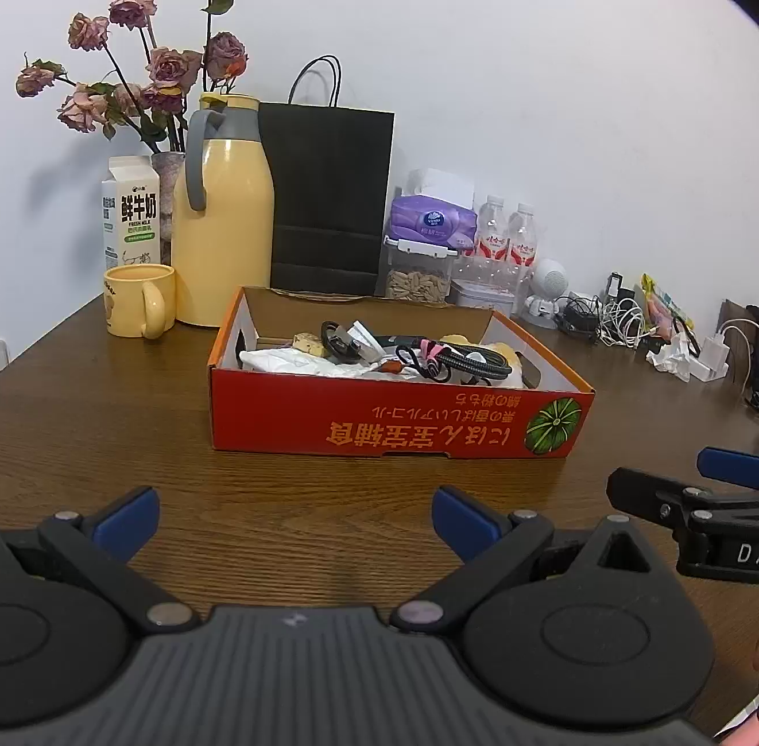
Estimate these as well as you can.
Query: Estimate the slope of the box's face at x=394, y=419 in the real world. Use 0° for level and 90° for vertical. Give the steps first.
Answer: Normal (right, down, forward): [0.19, 0.49, -0.85]
Up: [0.16, -0.90, -0.42]
Result: 87 deg
